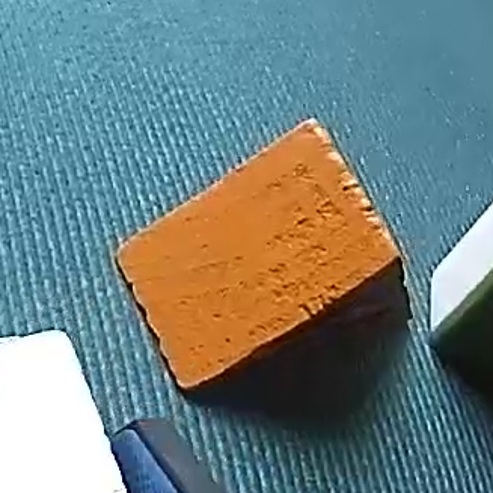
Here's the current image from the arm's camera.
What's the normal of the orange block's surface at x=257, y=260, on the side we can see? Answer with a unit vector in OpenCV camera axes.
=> [-0.22, -0.30, -0.93]
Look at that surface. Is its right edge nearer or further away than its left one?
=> nearer
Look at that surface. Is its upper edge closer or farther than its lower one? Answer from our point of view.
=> farther
